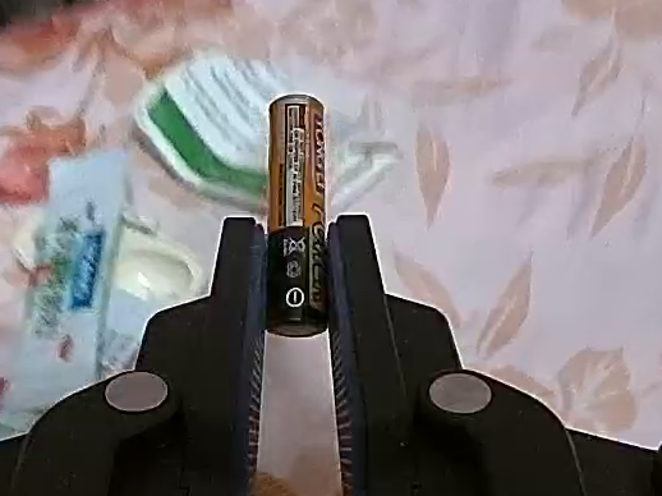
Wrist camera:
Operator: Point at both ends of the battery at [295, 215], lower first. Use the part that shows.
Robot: [295, 335] and [294, 95]
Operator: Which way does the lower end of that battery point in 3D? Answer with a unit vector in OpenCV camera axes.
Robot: x=0.04, y=0.80, z=-0.59
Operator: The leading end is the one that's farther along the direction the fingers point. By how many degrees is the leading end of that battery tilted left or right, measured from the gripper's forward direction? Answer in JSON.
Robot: {"direction": "none", "degrees": 0}
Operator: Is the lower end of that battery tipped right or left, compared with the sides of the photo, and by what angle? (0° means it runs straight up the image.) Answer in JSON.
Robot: {"direction": "none", "degrees": 0}
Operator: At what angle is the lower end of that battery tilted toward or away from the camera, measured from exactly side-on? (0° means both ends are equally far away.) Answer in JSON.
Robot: {"direction": "toward", "degrees": 40}
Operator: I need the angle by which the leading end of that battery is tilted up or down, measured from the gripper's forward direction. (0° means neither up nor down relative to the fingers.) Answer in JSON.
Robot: {"direction": "up", "degrees": 23}
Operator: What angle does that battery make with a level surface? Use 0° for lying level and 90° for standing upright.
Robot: 6 degrees
